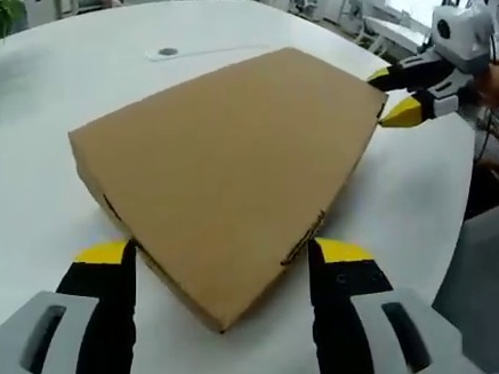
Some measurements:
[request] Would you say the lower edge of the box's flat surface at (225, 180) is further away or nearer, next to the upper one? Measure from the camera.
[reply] nearer
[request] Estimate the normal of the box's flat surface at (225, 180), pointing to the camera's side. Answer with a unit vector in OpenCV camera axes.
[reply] x=0.19, y=-0.56, z=-0.81
